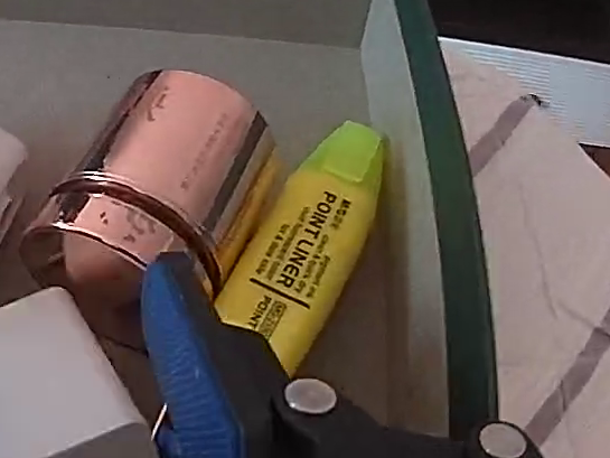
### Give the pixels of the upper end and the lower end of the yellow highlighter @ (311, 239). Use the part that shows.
(369, 126) and (246, 348)

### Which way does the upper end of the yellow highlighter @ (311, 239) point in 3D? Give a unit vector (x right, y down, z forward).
x=0.35, y=-0.60, z=0.72

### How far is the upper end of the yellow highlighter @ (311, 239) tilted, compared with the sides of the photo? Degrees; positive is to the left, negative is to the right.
-29

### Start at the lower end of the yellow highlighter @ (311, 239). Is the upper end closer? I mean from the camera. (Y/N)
N

